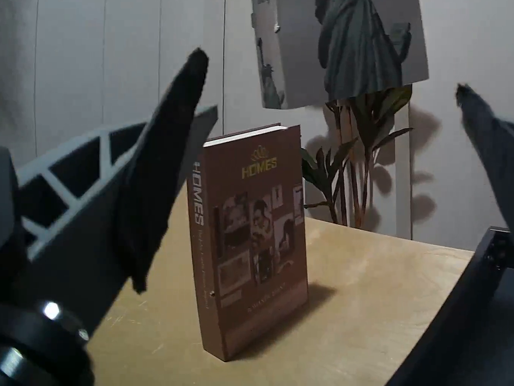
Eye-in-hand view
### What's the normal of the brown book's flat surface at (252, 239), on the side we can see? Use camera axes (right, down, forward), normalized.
[0.71, 0.17, -0.69]

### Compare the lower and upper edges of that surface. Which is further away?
lower

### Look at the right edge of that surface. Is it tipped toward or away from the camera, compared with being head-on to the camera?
away

